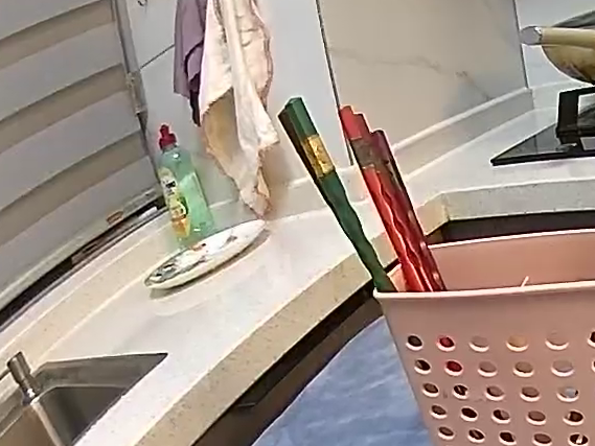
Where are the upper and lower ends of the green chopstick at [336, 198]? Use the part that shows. [287, 102] and [389, 294]
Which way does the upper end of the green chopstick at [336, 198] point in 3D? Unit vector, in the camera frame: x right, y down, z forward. x=-0.52, y=-0.83, z=-0.20
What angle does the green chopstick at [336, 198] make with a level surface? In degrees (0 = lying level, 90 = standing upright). 78 degrees
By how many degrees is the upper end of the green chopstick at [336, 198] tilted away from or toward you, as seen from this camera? 12 degrees toward
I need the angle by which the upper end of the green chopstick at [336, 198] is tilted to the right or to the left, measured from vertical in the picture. 28 degrees left
